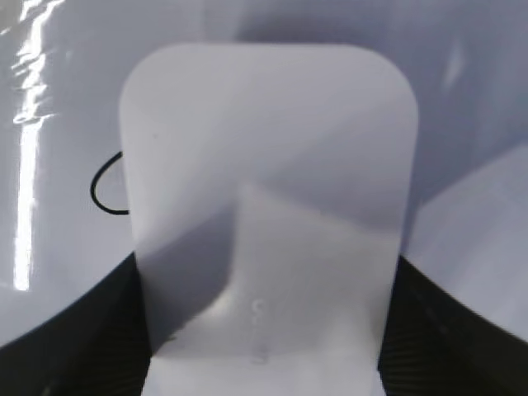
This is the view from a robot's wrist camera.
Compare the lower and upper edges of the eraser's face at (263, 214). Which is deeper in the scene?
Lower
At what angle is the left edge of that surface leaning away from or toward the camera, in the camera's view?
Away by 1°
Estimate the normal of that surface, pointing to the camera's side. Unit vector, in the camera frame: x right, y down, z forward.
x=-0.02, y=0.39, z=-0.92
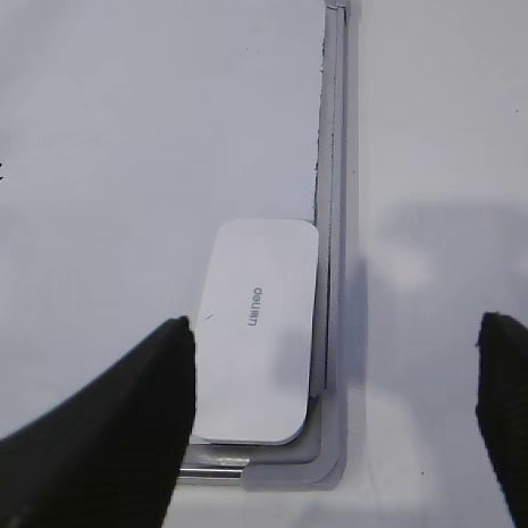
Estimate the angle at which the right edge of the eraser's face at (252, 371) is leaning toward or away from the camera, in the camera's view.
Toward by 4°
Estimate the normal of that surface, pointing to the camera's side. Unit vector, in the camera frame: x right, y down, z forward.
x=-0.05, y=-0.53, z=-0.85
